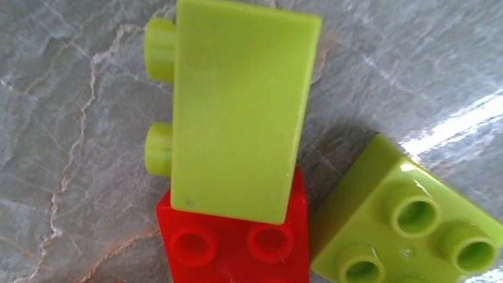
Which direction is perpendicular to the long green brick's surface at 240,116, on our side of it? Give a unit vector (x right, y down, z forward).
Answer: (-0.06, 0.25, -0.97)
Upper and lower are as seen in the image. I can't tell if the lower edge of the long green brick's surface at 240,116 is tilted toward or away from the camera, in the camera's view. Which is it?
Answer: away from the camera
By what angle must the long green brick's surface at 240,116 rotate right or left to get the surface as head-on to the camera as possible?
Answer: turn it right by 5°
